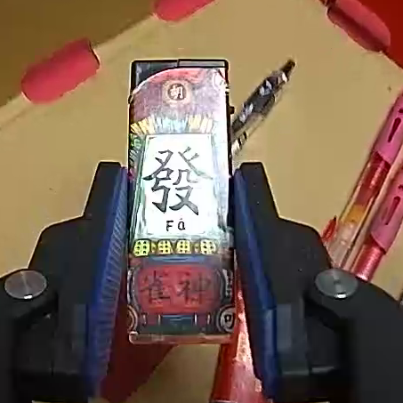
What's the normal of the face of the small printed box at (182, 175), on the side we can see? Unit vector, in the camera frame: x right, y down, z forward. x=0.05, y=-0.17, z=-0.98
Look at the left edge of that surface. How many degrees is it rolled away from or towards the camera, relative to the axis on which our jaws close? 0 degrees
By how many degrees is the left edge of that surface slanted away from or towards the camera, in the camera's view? 1 degree towards the camera
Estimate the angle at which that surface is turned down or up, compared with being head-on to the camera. 12 degrees up
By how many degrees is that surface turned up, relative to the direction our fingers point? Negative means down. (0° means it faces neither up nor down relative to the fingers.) 42
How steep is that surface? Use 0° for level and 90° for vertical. 13 degrees
